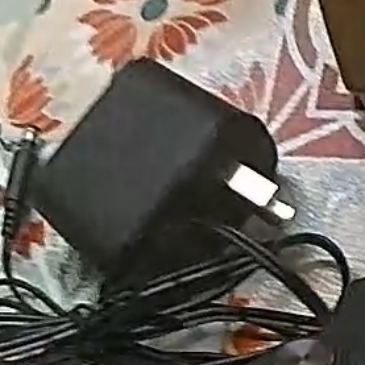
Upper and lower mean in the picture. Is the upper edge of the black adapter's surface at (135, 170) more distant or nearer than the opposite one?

More distant

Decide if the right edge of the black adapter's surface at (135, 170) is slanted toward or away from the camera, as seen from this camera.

Toward

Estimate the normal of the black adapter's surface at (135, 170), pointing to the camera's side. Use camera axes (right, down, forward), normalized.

x=-0.39, y=-0.49, z=-0.78

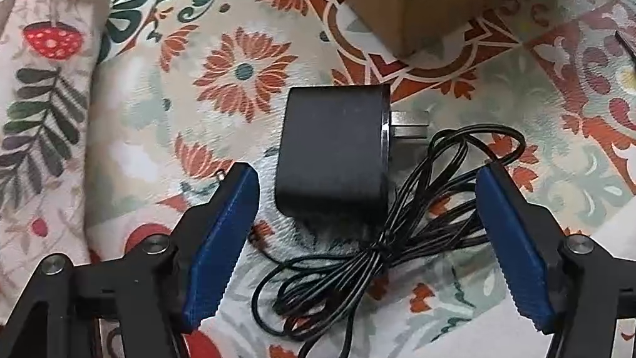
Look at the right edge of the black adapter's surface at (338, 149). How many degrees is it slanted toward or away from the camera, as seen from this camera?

Toward by 10 deg

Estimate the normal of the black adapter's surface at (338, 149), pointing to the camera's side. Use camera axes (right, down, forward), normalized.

x=-0.21, y=-0.31, z=-0.92

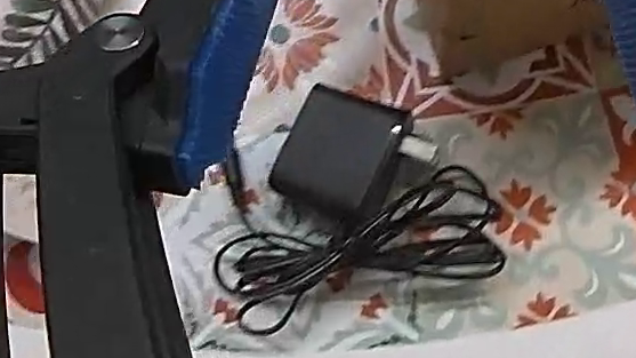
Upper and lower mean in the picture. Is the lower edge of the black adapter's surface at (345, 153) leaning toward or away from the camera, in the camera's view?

Toward

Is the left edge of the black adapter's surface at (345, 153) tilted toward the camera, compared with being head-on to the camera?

Nope

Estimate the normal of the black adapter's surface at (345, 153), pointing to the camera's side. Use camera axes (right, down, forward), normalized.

x=-0.19, y=-0.27, z=-0.95

